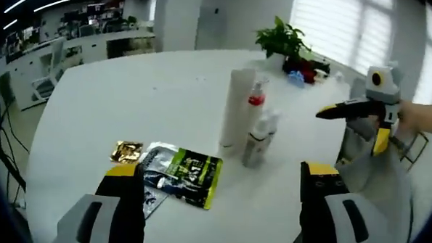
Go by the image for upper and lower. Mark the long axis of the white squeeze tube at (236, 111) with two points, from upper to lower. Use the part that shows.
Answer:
(242, 67) and (230, 154)
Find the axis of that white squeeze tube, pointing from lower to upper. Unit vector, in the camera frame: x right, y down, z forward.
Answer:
[0.05, -0.80, -0.60]
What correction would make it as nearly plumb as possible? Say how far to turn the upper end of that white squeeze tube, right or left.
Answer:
turn it right by 5 degrees
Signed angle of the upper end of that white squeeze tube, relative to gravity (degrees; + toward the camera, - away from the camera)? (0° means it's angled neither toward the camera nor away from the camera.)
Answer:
1
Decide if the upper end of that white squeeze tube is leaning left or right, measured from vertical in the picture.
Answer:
right
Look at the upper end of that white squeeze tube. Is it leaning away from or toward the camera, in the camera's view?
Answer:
toward
